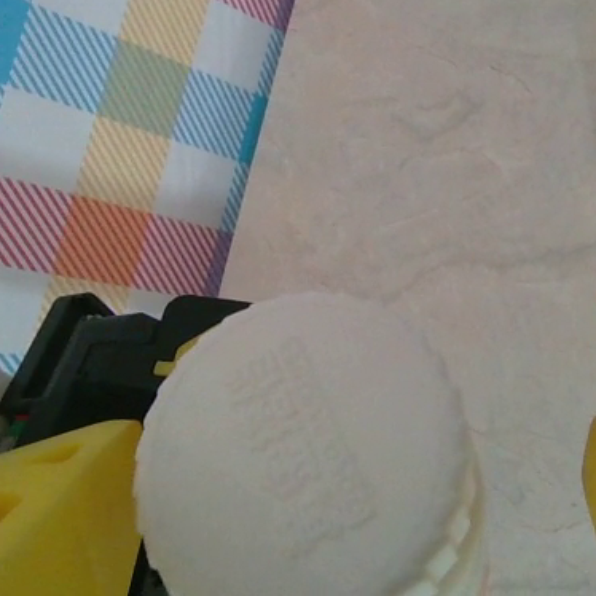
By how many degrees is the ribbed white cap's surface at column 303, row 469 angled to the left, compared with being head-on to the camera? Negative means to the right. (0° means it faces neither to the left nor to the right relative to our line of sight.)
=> 8
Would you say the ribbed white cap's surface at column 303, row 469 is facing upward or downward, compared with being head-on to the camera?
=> Up
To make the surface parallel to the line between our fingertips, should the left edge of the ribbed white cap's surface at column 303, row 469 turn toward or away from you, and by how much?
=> Turn it 3 degrees toward me
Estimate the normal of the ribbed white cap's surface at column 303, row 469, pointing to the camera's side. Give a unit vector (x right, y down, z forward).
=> x=-0.15, y=-0.45, z=-0.88
